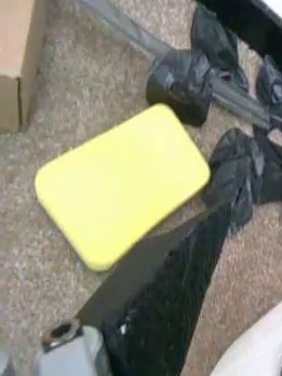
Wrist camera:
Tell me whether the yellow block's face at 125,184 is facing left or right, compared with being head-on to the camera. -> right
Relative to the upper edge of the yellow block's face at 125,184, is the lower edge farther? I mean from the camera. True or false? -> false
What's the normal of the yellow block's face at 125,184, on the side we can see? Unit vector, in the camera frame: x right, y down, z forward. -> (0.24, -0.34, -0.91)
